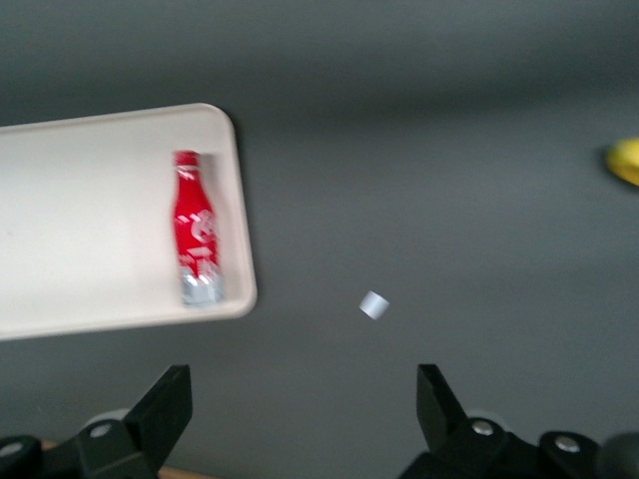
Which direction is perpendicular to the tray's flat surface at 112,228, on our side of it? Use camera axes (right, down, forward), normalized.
x=0.00, y=0.13, z=-0.99
